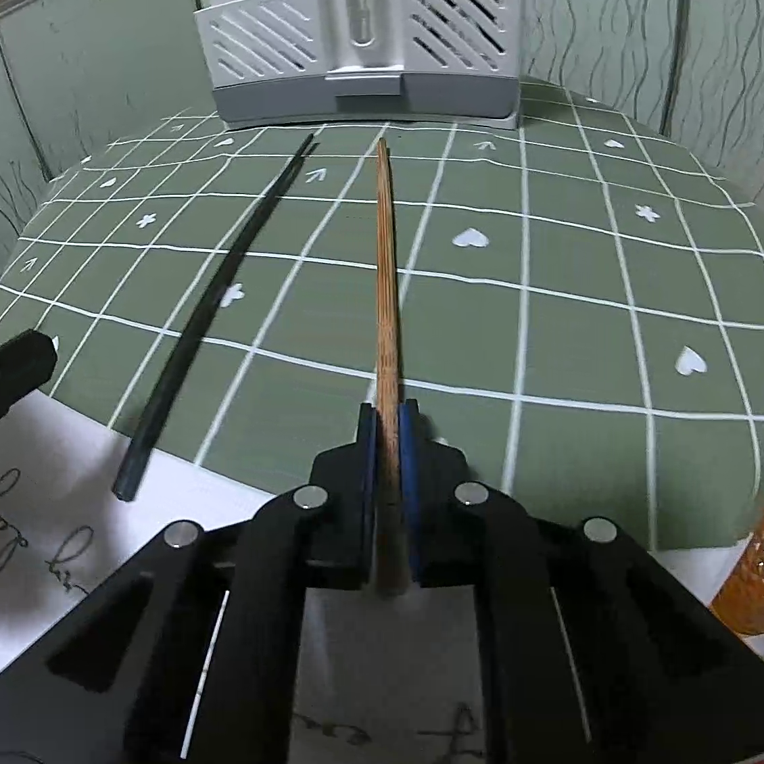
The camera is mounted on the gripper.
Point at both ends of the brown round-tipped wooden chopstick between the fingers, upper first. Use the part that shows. <383, 138> and <391, 594>
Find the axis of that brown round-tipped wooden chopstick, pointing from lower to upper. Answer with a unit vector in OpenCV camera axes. (-0.01, -0.85, 0.53)
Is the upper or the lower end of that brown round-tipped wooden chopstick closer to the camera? the lower end
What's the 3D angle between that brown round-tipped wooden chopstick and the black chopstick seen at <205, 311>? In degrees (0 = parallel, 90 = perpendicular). 10 degrees
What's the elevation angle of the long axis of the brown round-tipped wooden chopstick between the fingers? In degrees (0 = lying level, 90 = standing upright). 0 degrees
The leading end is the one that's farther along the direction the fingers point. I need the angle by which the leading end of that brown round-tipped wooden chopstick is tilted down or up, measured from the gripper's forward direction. up by 34 degrees
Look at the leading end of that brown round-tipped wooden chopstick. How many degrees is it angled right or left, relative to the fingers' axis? left by 1 degree
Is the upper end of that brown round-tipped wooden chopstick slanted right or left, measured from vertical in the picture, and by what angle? left by 1 degree
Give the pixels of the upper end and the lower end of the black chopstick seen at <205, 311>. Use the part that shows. <314, 134> and <121, 499>
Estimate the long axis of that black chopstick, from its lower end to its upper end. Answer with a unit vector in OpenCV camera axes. (0.17, -0.85, 0.50)
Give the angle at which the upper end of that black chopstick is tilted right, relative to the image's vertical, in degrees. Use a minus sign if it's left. 28
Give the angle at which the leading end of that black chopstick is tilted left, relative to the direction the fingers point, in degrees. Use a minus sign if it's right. -12
